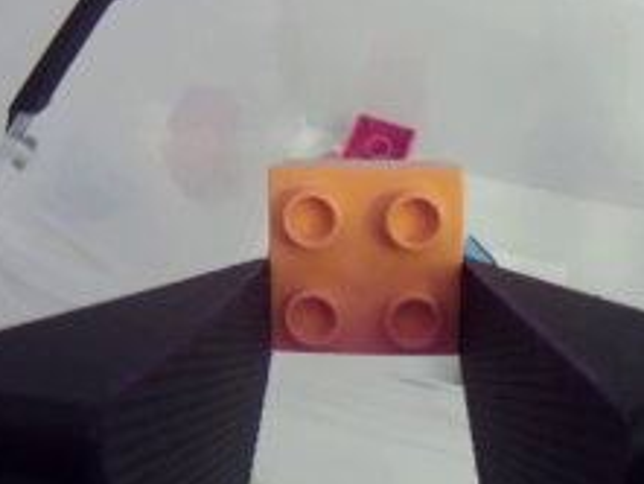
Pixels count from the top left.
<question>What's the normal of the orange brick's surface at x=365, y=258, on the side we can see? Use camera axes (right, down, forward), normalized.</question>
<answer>x=-0.07, y=0.12, z=-0.99</answer>
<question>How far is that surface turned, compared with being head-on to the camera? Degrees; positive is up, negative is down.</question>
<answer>-8</answer>
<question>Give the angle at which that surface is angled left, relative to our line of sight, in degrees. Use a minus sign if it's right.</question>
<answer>1</answer>
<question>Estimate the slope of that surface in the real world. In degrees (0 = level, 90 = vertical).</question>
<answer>29 degrees</answer>
